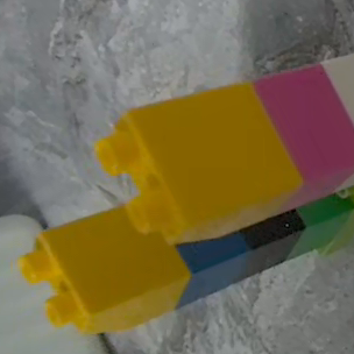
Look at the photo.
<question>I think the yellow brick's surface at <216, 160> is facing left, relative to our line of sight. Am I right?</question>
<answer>No</answer>
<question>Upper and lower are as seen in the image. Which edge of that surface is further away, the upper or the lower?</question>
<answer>The upper edge</answer>
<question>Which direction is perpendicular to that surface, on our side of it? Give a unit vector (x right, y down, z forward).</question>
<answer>x=0.19, y=-0.30, z=-0.94</answer>
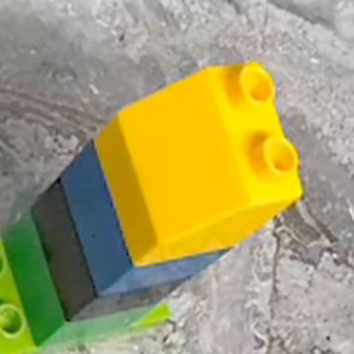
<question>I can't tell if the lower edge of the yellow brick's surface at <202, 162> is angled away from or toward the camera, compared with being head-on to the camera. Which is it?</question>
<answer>Toward the camera</answer>
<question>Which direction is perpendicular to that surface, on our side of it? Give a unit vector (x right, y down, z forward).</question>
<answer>x=-0.05, y=-0.15, z=-0.99</answer>
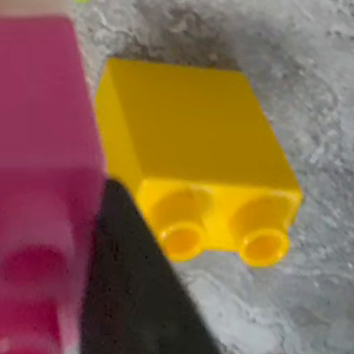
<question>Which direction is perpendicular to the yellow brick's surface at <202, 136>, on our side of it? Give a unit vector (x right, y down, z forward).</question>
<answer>x=0.32, y=-0.66, z=-0.68</answer>
